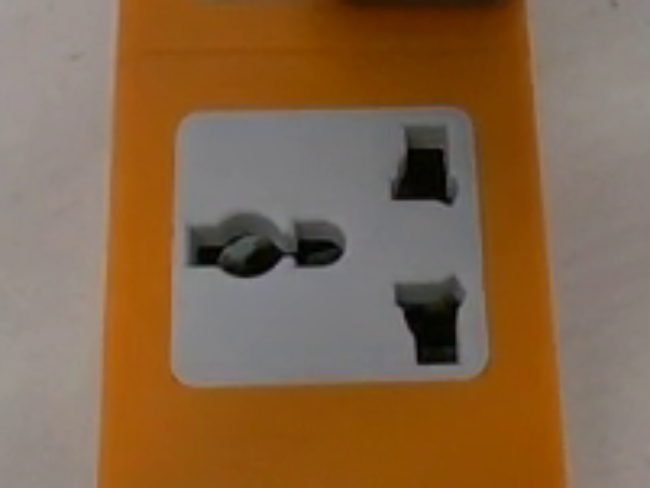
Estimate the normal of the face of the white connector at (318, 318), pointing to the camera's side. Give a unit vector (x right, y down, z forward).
x=-0.04, y=-0.48, z=-0.88
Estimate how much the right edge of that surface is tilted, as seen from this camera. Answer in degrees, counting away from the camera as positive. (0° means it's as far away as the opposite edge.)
-3
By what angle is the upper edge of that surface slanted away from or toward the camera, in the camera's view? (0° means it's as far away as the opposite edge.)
Away by 25 degrees.
